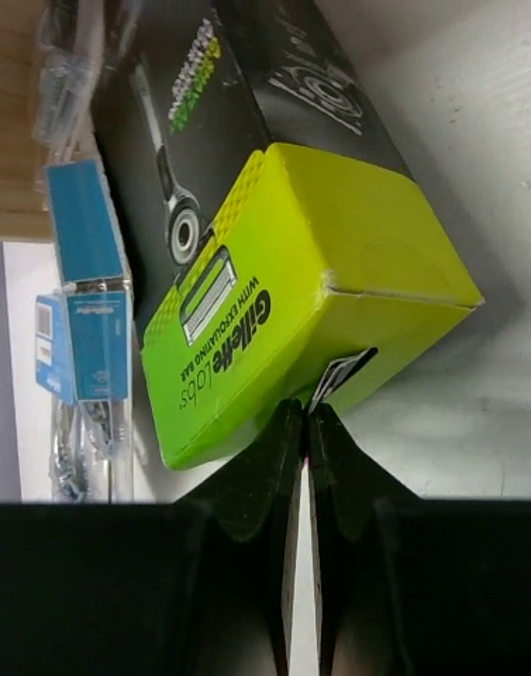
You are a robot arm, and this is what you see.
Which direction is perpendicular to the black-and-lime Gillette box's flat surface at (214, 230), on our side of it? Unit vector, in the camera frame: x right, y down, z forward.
x=-0.82, y=-0.03, z=-0.57

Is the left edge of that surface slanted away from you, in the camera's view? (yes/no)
yes

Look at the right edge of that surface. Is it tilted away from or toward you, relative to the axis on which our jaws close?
toward

